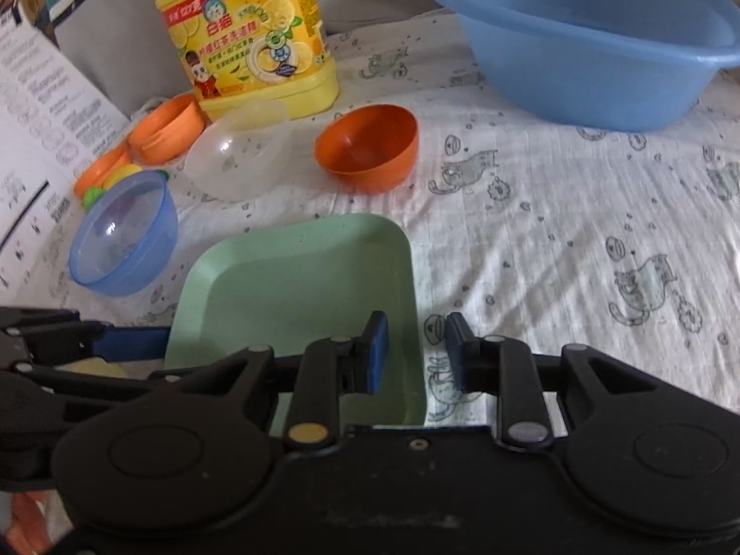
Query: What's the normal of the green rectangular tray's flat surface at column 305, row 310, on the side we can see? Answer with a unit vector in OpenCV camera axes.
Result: [-0.24, -0.52, -0.82]
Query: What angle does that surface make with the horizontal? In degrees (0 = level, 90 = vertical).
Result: 1°
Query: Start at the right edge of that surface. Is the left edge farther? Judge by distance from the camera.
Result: yes
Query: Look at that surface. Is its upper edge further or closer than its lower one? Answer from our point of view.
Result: further
